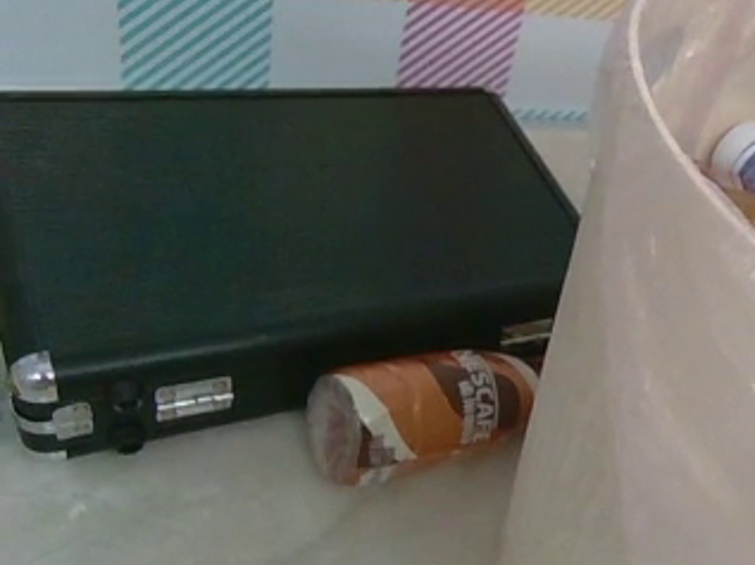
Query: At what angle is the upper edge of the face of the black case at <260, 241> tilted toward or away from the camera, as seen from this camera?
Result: 47 degrees away.
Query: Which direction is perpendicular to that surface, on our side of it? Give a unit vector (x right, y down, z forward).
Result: (0.11, -0.70, -0.70)
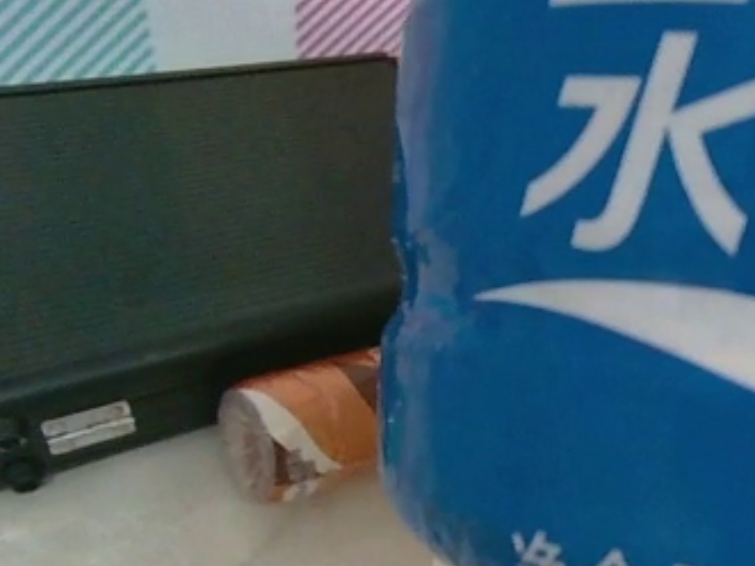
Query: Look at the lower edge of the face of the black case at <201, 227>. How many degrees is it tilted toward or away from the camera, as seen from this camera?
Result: 47 degrees toward.
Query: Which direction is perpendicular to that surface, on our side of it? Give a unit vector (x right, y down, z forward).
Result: (0.05, -0.70, -0.72)
